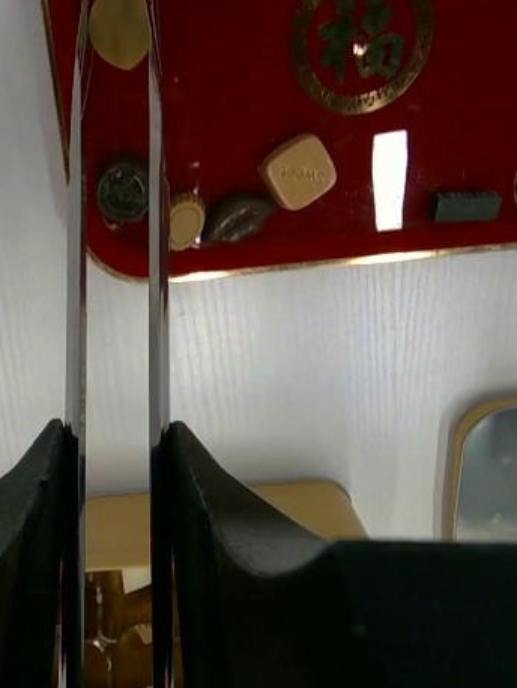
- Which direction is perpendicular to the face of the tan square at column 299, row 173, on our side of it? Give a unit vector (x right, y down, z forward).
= [0.16, 0.36, -0.92]
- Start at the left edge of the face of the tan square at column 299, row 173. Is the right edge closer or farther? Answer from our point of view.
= Farther.
